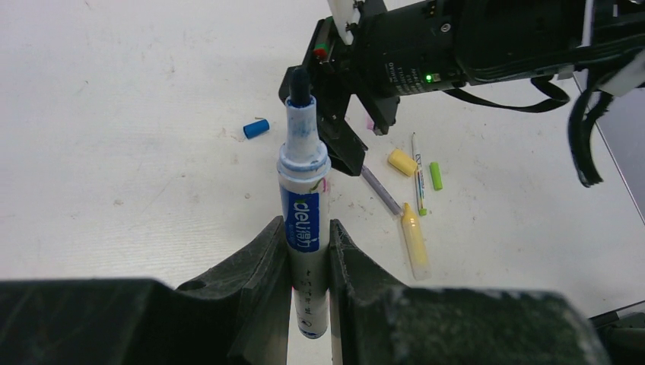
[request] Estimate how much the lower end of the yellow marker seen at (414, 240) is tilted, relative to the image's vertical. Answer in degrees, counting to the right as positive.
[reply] 12
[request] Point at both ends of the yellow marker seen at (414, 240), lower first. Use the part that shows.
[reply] (423, 279) and (406, 203)
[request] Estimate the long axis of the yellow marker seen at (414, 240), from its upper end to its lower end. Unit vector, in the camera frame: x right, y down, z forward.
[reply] [0.14, 0.94, -0.30]
